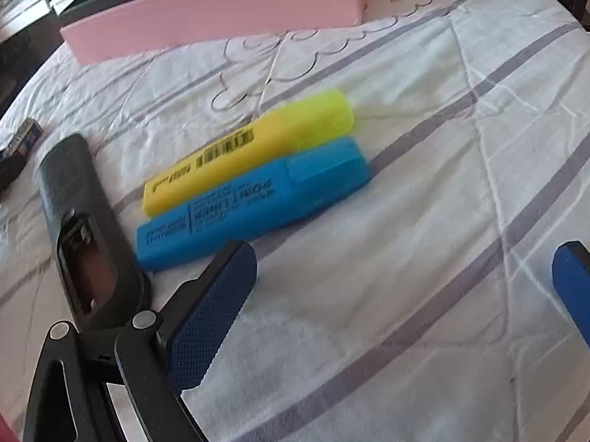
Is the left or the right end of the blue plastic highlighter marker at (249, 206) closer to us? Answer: The right end.
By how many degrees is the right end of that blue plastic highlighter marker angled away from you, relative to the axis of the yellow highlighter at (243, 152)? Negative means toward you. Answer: 0
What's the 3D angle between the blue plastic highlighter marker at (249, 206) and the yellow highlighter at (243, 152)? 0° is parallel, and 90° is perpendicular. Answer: 3°.
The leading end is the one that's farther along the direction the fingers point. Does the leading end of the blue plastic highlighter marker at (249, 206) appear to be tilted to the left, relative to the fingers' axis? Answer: No.
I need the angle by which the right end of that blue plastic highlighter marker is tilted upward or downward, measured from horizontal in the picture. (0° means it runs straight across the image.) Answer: Upward by 22°.
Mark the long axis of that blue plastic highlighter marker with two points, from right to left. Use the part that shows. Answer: (365, 158) and (135, 253)
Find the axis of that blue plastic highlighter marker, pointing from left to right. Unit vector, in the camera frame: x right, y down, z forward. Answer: (0.92, -0.38, -0.13)
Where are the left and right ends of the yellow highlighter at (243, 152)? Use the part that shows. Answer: (141, 204) and (348, 104)
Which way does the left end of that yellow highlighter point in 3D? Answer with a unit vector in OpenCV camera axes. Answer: (-0.90, 0.42, 0.14)
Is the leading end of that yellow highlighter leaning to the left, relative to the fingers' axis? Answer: No.
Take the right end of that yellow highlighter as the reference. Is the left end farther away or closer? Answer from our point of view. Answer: Farther away.
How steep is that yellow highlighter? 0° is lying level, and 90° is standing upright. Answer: 4°.
